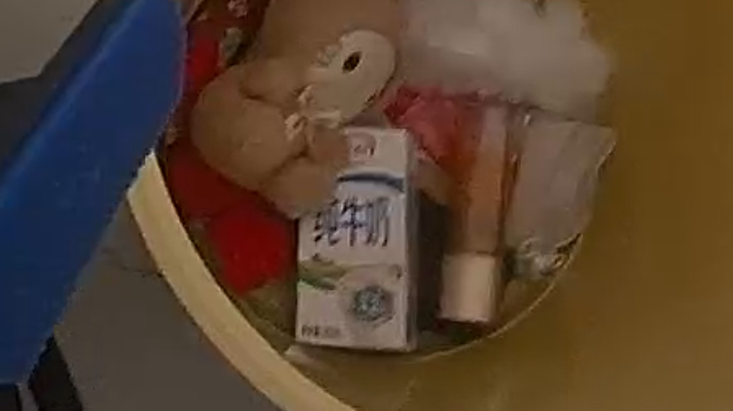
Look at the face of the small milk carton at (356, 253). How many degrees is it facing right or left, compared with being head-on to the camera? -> Left by 3°.
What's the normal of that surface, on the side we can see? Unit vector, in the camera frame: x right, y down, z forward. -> [-0.04, -0.01, -1.00]
